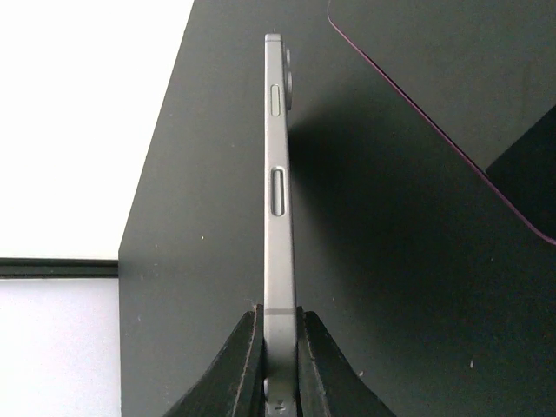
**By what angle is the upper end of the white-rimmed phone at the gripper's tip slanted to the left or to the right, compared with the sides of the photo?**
1° to the left

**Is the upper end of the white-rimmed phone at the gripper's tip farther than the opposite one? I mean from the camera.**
Yep

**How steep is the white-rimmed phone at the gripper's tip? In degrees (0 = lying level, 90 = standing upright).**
11°

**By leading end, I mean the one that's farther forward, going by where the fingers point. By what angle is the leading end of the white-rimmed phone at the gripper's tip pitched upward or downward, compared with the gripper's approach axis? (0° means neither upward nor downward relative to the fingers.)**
32° upward

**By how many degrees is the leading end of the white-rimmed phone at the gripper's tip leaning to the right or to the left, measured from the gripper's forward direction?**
2° to the left

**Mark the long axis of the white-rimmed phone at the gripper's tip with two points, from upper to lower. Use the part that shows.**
(x=275, y=34) and (x=281, y=415)

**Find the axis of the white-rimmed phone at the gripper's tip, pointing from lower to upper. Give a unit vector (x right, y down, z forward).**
x=-0.01, y=-0.84, z=0.54

